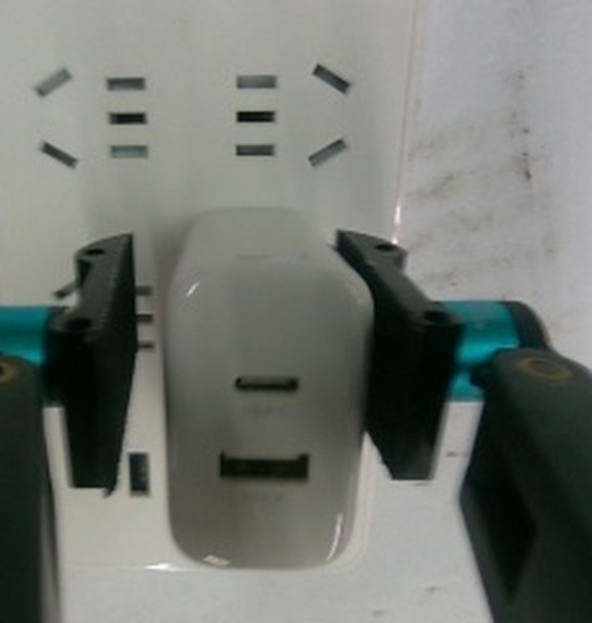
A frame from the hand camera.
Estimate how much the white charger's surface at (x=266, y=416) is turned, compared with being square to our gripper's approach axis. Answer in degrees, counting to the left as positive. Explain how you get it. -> Normal (right, down, forward): (0.13, 0.27, -0.96)
Fingers: (-0.18, -0.31, 0.93)
Result: 3
